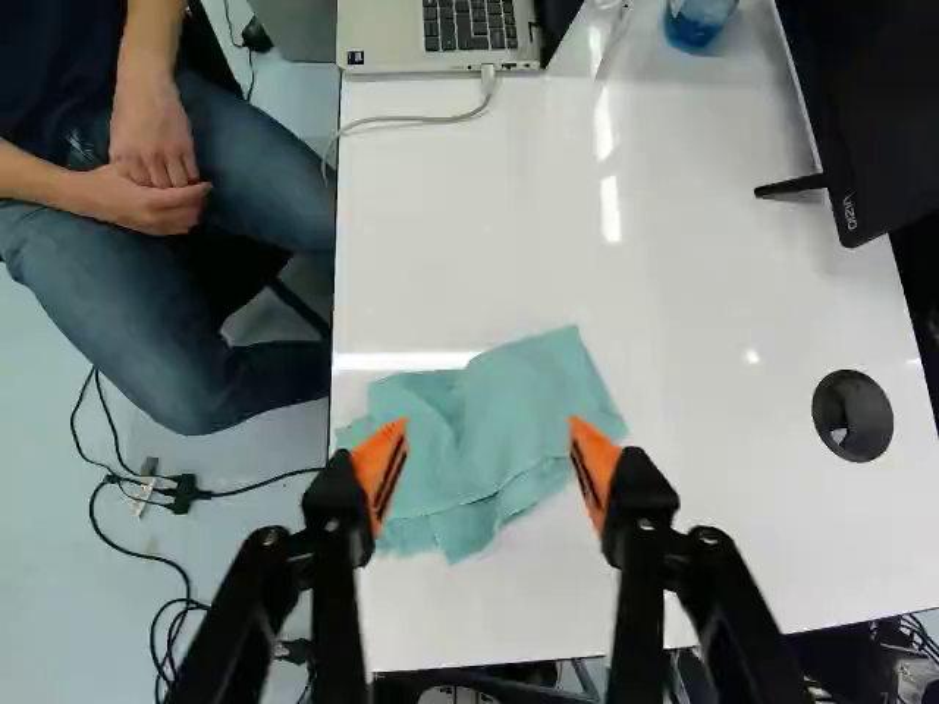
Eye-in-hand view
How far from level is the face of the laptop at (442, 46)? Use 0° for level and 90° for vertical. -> 2°.
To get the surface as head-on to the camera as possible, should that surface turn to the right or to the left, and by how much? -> Turn it 3° right.
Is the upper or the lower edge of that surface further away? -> Upper.
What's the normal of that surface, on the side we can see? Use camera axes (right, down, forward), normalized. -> (0.00, -0.18, -0.98)
